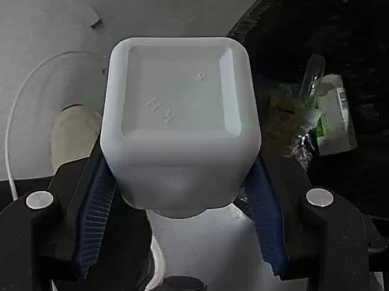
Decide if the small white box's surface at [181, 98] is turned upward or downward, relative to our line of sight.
Up

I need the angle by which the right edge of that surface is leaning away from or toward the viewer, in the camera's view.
Away by 1 degree

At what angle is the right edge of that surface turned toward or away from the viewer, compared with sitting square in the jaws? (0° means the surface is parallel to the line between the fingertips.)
Toward by 1 degree

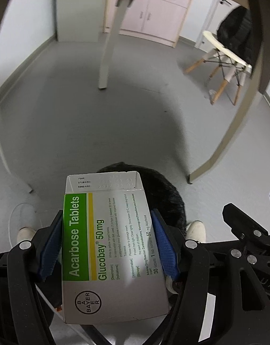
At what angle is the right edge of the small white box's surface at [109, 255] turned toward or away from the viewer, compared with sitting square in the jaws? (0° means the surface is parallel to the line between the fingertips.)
0 degrees

